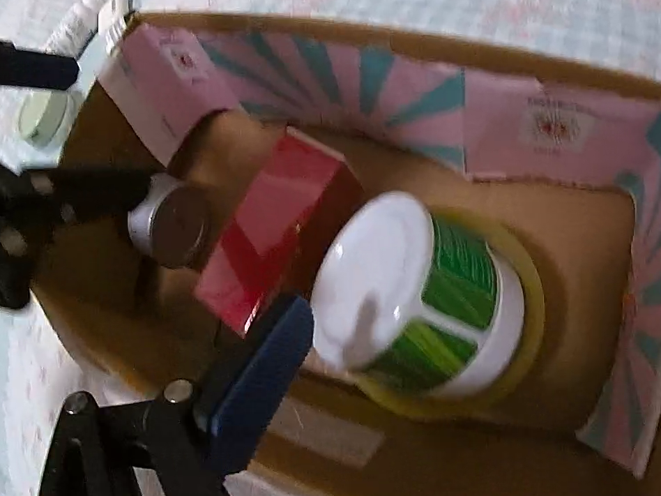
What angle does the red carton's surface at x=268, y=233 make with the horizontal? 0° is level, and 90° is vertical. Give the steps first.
Normal (right, down, forward): (-0.34, -0.22, -0.91)
Up: (-0.35, -0.21, -0.91)
Result: 1°.
